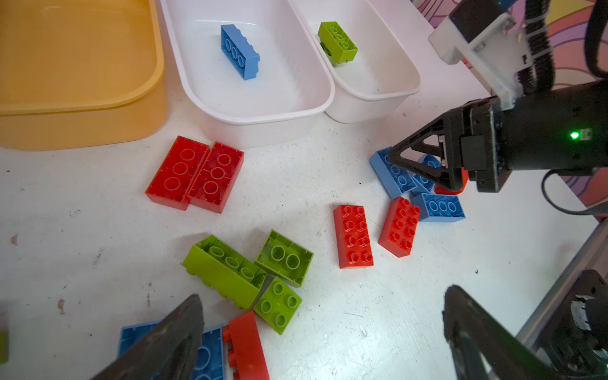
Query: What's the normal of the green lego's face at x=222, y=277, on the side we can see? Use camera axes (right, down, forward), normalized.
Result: x=-0.02, y=0.05, z=-1.00
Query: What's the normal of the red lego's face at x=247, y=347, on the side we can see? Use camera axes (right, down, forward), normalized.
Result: x=0.25, y=-0.41, z=-0.88
